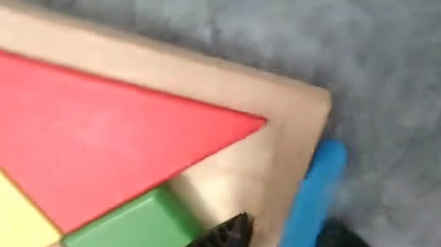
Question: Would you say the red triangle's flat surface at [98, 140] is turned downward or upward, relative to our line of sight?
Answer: Down.

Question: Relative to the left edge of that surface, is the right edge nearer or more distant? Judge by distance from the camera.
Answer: Nearer.

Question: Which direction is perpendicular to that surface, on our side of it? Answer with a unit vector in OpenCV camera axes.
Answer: x=-0.14, y=0.37, z=-0.92

